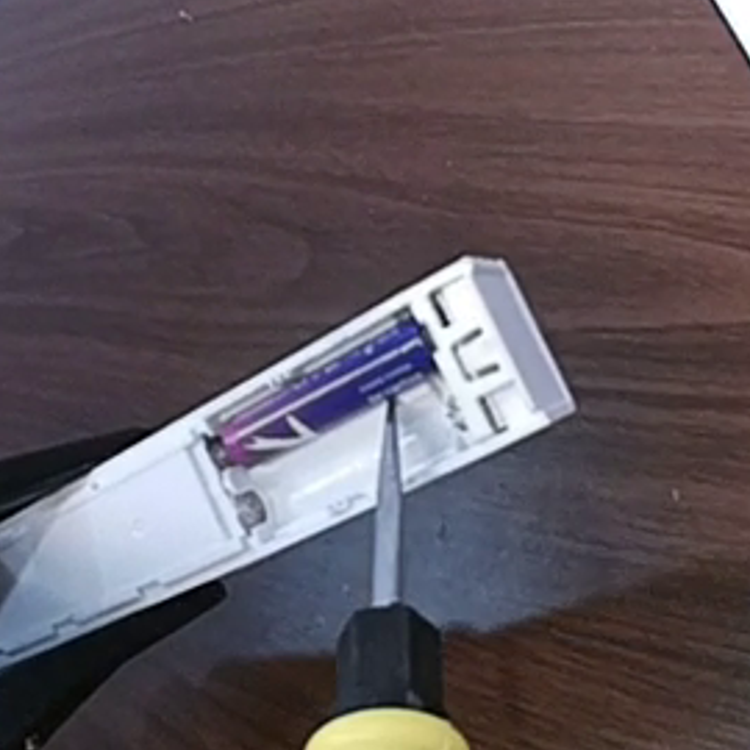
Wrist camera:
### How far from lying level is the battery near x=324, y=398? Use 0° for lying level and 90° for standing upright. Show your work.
Ends: left x=219, y=455; right x=429, y=341
Axis, right to left (right, down, forward): x=-0.81, y=0.44, z=0.38
Up: x=-0.48, y=-0.46, z=-0.75
Result: 6°

